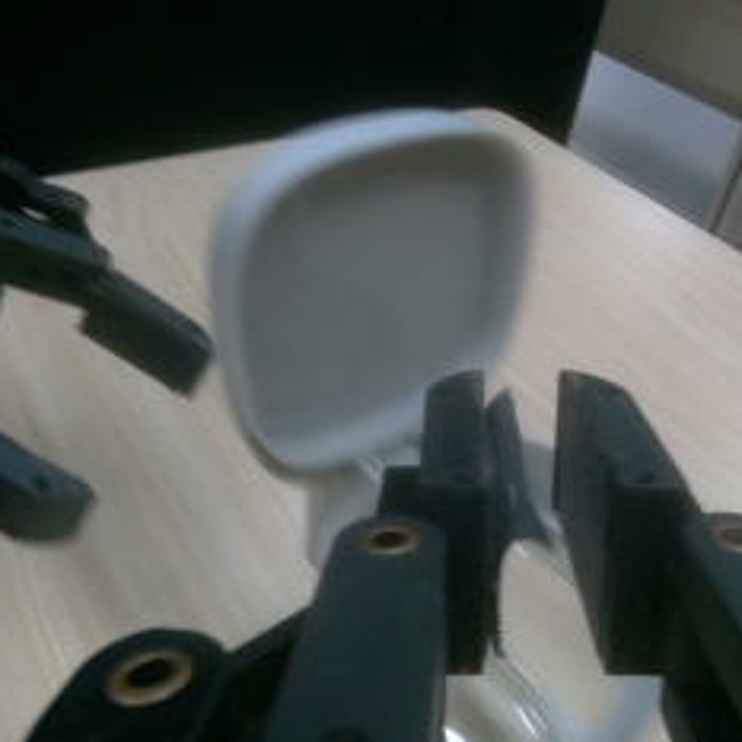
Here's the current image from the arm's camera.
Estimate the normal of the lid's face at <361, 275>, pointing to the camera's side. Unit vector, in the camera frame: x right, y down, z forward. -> x=0.56, y=0.63, z=-0.53
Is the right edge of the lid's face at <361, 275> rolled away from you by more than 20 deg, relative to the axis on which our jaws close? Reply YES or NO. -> YES
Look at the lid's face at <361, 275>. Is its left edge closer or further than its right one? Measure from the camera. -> Closer
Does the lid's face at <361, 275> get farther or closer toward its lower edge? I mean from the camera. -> Farther
